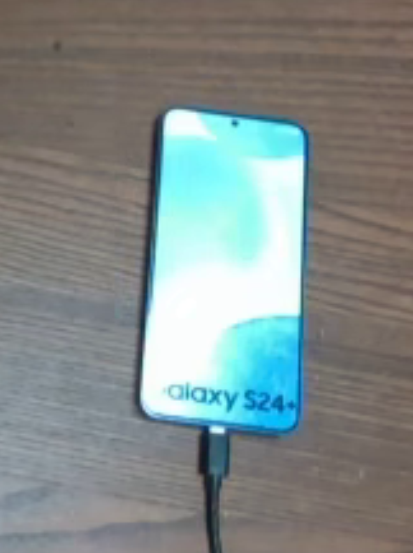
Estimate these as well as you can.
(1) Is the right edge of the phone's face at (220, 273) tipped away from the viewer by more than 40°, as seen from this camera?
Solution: Nope
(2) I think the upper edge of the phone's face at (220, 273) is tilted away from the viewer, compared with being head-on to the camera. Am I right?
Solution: Yep
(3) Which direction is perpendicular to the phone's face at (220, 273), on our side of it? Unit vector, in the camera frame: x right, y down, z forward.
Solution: [0.32, -0.28, -0.91]
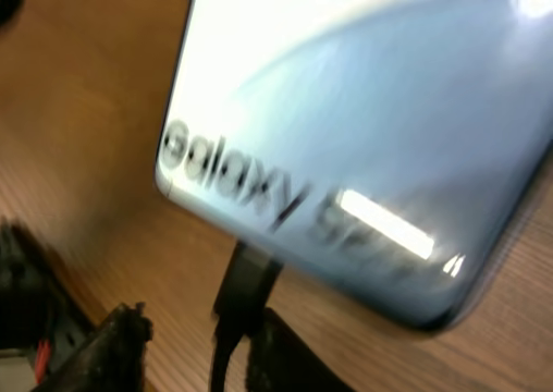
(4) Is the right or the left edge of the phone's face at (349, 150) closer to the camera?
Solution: The right edge
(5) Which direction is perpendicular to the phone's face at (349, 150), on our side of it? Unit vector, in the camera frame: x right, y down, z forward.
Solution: [-0.35, 0.10, -0.93]
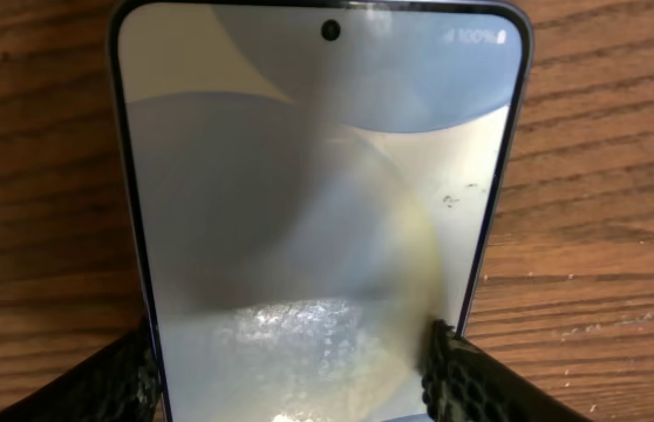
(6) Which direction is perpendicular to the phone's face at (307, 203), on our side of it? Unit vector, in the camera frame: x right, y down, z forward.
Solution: [0.15, 0.36, -0.92]
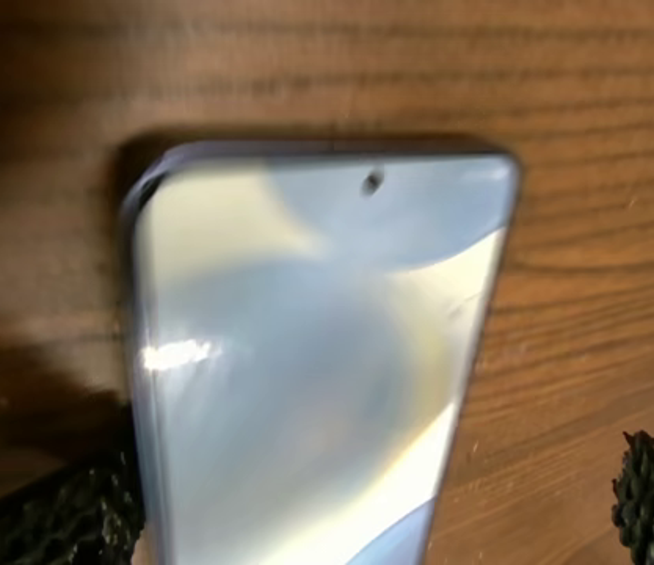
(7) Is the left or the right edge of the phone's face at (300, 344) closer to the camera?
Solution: The left edge
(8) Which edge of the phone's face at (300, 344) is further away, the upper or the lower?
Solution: The lower edge
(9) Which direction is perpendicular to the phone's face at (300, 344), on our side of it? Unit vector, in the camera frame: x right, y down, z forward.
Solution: [0.47, 0.42, -0.78]
